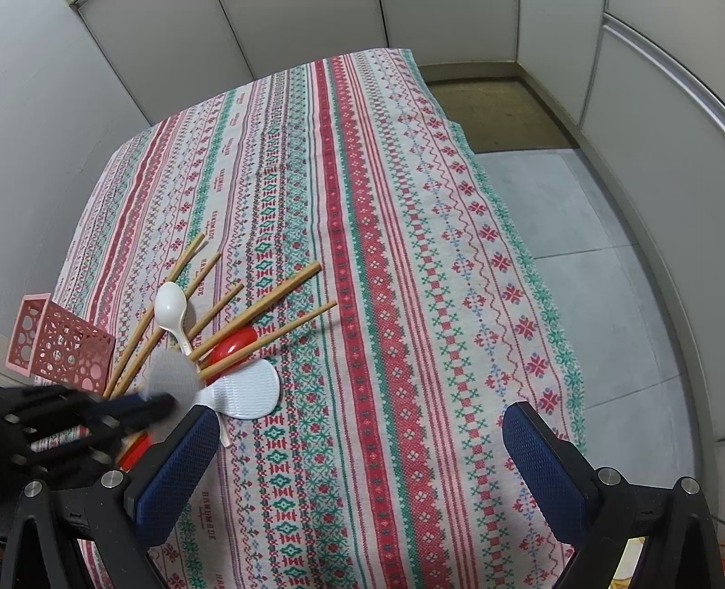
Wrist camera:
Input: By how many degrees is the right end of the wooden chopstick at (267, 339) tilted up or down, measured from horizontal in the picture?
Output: up by 29 degrees
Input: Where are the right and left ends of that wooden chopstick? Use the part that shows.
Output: (336, 301) and (199, 378)
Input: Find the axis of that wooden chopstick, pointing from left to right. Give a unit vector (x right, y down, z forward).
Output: [0.87, -0.48, 0.07]
